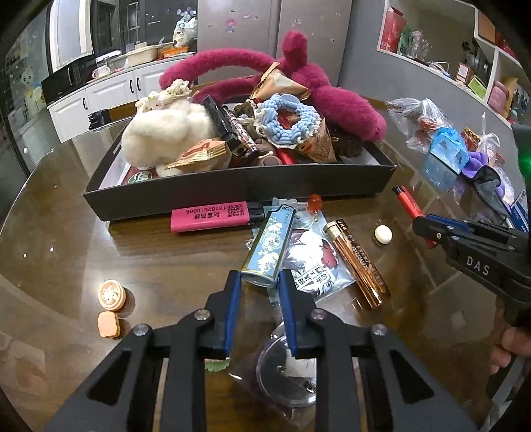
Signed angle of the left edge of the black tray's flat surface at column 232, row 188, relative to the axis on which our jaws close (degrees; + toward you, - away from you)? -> 11
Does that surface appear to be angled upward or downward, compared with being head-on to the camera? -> Downward.
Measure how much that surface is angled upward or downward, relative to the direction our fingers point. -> Downward by 36°.
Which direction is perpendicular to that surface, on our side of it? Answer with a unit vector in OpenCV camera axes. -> x=0.21, y=0.74, z=-0.63
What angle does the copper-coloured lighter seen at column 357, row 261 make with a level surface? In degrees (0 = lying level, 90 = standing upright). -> 1°.
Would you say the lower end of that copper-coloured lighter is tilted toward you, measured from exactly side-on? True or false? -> True.
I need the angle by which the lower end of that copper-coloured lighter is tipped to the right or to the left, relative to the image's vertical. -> To the right by 31°.
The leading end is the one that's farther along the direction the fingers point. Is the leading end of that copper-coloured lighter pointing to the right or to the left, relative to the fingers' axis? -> To the left.
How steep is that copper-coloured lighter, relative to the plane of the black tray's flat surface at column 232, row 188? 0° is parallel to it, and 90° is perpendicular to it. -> 80°.
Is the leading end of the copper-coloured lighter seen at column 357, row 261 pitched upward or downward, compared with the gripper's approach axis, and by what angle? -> Upward by 39°.
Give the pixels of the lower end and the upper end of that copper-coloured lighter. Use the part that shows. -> column 381, row 304 and column 331, row 220
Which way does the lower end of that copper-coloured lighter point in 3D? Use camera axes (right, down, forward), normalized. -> x=0.37, y=0.74, z=-0.55
